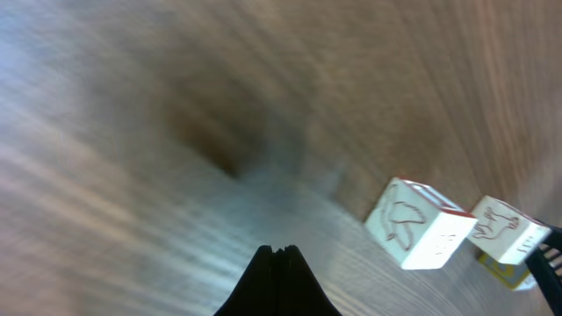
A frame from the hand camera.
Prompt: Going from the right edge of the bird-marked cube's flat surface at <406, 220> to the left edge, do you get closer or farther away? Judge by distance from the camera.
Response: Farther away

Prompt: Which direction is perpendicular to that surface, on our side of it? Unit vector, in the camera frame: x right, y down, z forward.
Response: x=-0.84, y=-0.19, z=-0.51

